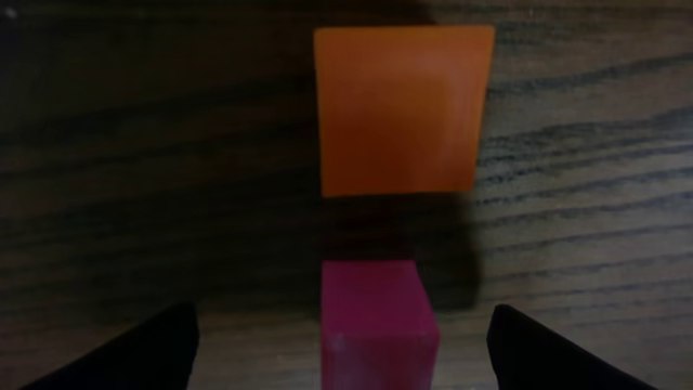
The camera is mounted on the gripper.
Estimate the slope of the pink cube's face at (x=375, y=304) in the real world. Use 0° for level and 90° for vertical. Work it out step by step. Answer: Normal (right, down, forward): x=0.01, y=-0.93, z=-0.37
Up: x=0.06, y=0.42, z=-0.91
Result: 87°
